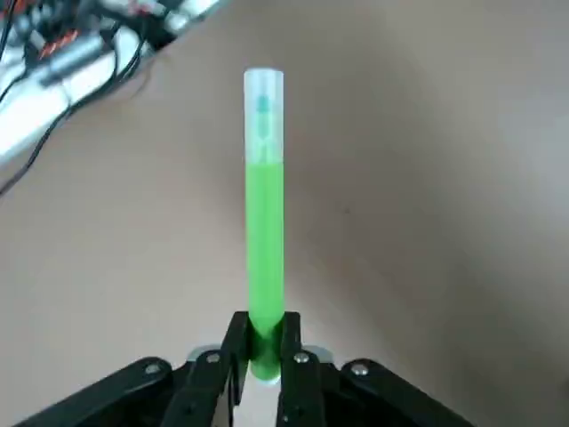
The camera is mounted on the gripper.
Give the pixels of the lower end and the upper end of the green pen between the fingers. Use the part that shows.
265,381 and 264,68
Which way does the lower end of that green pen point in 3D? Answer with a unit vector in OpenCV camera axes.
x=-0.01, y=0.99, z=0.14
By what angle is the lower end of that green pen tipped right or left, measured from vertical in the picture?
0°
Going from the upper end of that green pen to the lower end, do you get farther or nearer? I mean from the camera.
farther
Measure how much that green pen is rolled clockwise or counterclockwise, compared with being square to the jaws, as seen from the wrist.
1° clockwise
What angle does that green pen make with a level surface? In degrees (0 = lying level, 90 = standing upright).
11°
